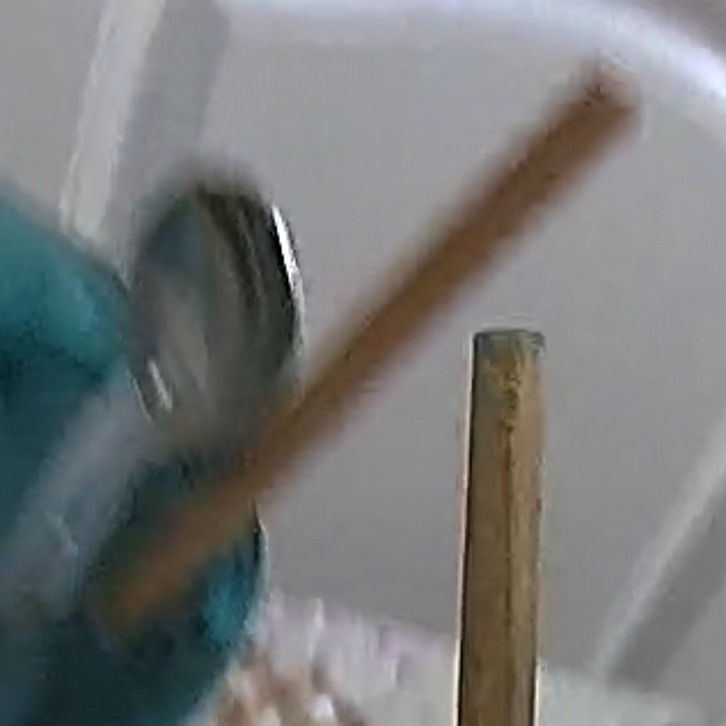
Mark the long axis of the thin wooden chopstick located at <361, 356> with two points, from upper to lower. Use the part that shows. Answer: <621, 90> and <111, 635>
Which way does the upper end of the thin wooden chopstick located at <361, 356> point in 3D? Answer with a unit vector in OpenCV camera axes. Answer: (0.68, -0.73, -0.06)
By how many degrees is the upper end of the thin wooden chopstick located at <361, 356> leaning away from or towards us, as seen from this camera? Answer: towards by 3 degrees
